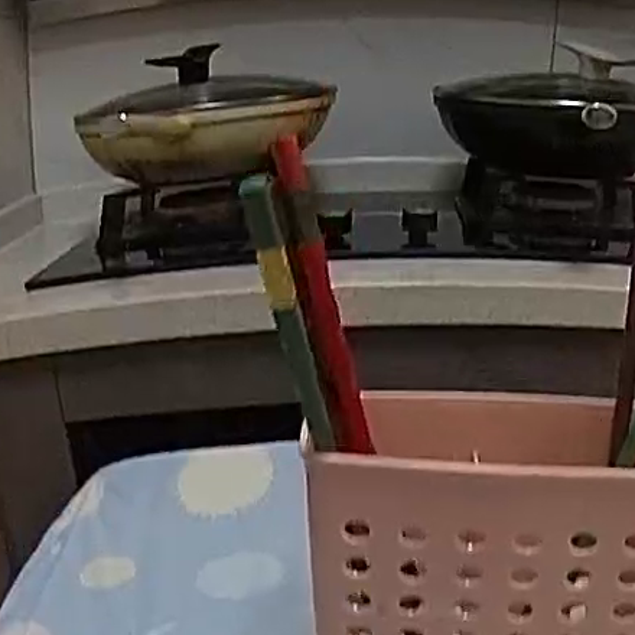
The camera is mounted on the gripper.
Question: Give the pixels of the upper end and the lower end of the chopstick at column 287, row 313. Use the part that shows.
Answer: column 250, row 175 and column 326, row 452

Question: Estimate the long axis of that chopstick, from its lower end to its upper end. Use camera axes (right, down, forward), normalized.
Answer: (-0.21, -0.80, -0.56)

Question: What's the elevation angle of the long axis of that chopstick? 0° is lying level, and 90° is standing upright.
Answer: 69°.

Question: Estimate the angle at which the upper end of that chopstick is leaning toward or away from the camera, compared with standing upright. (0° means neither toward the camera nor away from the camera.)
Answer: Toward the camera by 18°.

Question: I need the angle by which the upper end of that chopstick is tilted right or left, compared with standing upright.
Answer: Left by 12°.

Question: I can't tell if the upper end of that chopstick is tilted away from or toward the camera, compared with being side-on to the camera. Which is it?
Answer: Toward the camera.

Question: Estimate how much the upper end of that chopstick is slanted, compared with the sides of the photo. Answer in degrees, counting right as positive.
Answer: -15

